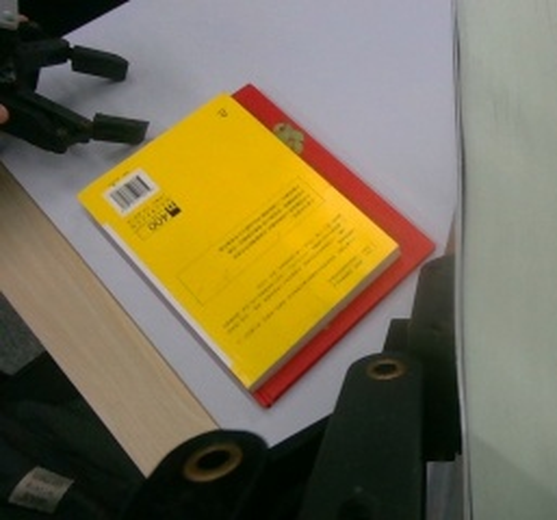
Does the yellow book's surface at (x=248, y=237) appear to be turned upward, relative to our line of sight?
Yes.

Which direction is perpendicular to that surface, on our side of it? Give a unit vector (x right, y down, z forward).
[-0.32, -0.37, -0.87]

